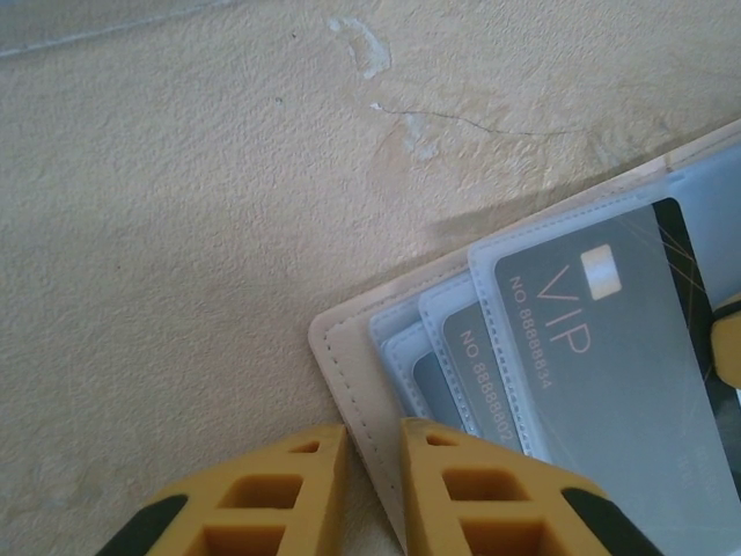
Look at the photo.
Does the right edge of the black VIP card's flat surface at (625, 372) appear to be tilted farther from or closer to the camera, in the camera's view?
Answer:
farther from the camera
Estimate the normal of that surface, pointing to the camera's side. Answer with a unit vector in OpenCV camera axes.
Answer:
[0.25, 0.01, -0.97]
